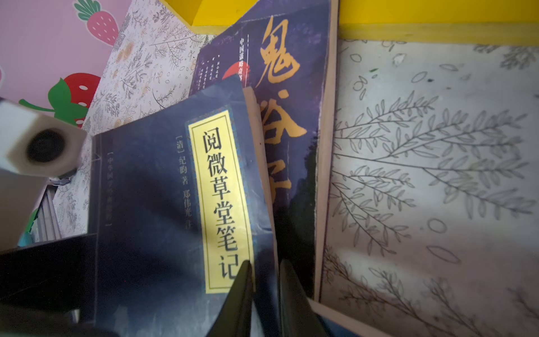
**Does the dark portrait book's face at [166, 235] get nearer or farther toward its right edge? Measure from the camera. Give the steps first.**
Normal (right, down, forward): x=-0.32, y=-0.09, z=-0.94
Result: nearer

